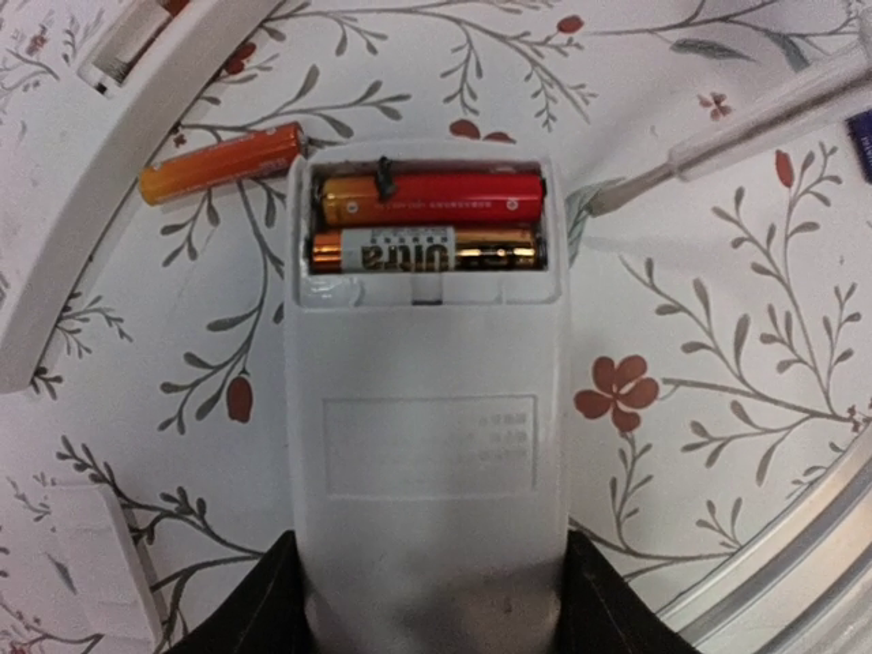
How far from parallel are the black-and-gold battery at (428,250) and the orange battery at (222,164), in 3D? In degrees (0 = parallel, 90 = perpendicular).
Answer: 10°.
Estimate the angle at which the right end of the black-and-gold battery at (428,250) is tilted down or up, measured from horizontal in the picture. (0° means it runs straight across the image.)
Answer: 0°.
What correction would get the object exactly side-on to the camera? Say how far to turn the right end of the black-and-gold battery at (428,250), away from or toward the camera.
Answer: Turn it 4° toward the camera.
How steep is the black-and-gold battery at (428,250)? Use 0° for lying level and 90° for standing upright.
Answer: 6°.
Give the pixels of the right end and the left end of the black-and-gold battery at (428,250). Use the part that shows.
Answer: (545,250) and (310,252)
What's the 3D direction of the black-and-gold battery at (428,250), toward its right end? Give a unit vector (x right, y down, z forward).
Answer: (1.00, -0.02, 0.07)
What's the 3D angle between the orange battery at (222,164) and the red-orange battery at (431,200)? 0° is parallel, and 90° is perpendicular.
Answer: 7°.
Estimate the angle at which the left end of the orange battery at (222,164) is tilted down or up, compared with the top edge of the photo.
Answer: 16° down.
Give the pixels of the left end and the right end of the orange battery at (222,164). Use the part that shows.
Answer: (140,189) and (306,142)
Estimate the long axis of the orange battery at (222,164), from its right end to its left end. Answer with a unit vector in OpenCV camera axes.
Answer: (-0.99, 0.15, 0.02)
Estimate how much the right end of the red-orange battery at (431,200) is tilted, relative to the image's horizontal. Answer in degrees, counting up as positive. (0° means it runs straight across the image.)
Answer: 2
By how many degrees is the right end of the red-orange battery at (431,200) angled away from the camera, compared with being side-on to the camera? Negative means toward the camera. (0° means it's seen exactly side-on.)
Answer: 2
